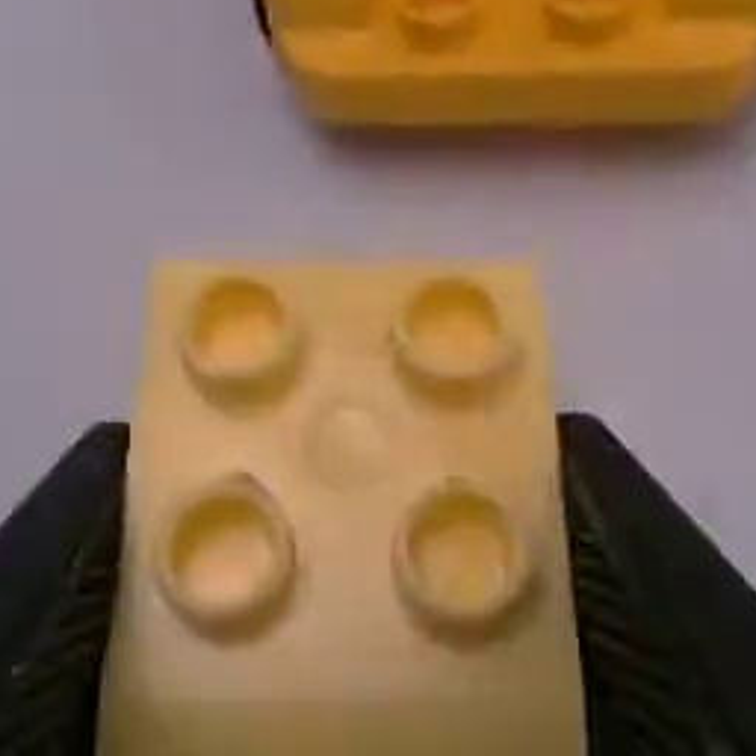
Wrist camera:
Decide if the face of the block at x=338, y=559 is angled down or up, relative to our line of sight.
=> Up
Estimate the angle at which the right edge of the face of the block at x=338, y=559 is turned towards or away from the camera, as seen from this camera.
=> 2° towards
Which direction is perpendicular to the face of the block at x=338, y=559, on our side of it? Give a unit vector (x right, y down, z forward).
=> [-0.01, -0.32, -0.95]
